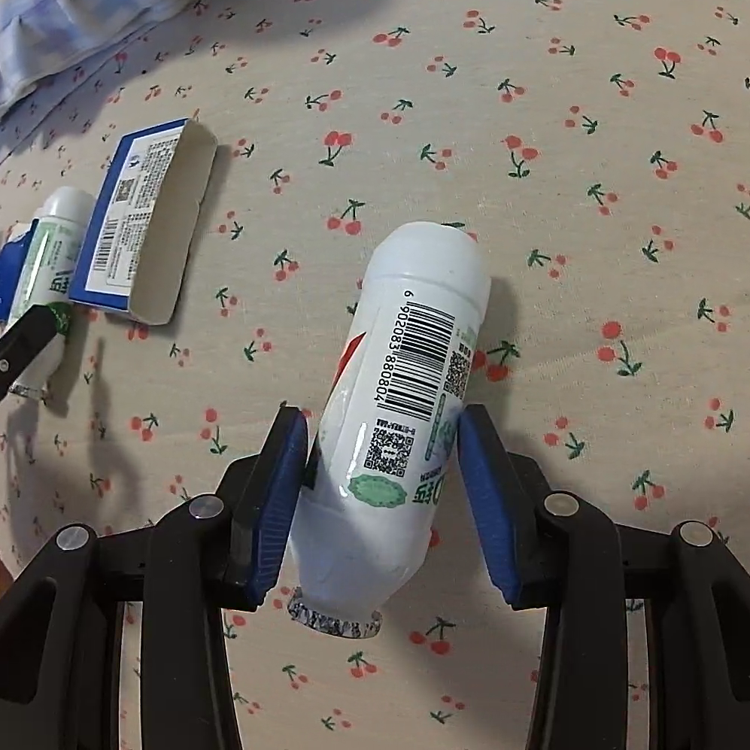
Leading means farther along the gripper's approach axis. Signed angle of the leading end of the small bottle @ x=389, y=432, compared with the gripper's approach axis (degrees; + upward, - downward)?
57
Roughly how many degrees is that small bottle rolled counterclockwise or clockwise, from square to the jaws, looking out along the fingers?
Clockwise by 19 degrees.
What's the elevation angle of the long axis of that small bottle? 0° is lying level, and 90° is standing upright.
8 degrees.
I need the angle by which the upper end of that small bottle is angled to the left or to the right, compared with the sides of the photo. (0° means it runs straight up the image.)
To the right by 16 degrees.
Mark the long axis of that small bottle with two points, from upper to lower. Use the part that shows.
x=445, y=225 and x=328, y=634
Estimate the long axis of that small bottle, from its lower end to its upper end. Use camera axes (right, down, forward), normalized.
(0.28, -0.95, 0.15)
